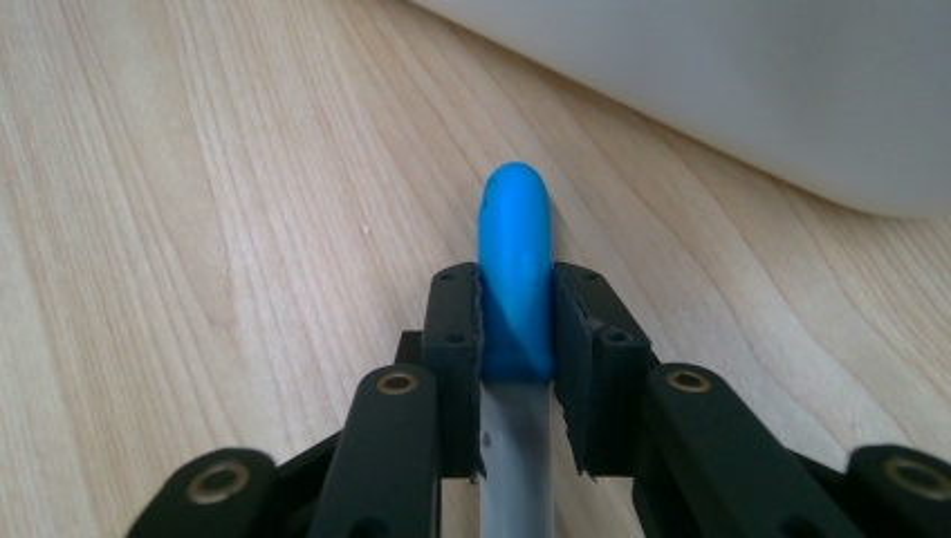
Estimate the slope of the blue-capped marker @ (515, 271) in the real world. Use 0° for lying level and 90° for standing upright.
1°

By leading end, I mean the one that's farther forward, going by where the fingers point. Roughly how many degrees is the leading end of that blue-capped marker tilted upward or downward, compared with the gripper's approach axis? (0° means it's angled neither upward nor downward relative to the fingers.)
up by 59°

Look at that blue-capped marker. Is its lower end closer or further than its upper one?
closer

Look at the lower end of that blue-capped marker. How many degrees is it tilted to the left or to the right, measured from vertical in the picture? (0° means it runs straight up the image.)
right by 1°

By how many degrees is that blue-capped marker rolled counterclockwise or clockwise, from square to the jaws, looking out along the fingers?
0°

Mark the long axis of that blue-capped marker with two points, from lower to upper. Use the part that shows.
(517, 380) and (512, 162)

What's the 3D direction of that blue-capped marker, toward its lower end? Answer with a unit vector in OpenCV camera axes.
(0.00, 0.98, -0.22)

